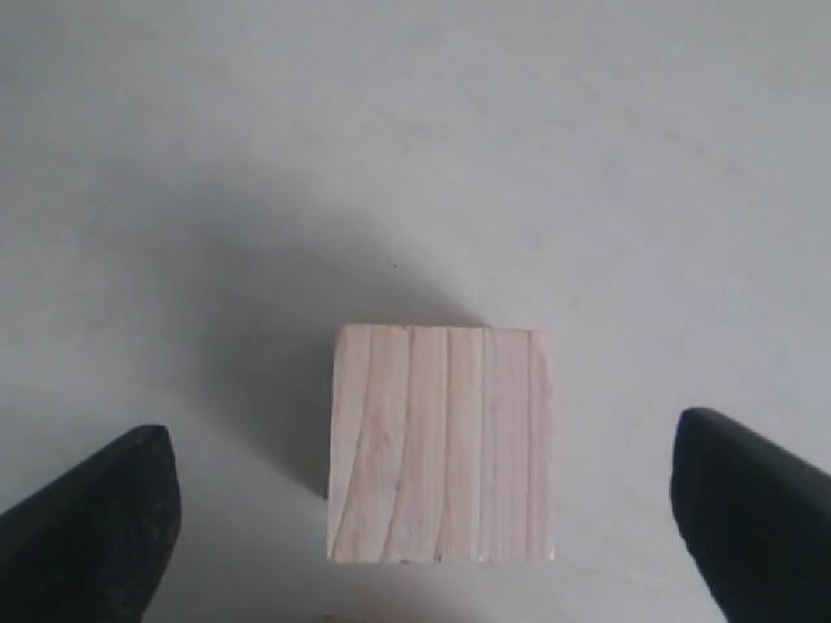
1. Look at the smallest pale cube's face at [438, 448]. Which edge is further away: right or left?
The right edge.
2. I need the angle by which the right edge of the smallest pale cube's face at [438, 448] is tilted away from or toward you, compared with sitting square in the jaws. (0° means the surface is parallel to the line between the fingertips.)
5° away from me.
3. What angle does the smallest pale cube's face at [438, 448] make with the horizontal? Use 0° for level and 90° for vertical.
2°.
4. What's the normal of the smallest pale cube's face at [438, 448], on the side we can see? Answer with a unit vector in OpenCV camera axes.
x=0.11, y=-0.07, z=-0.99
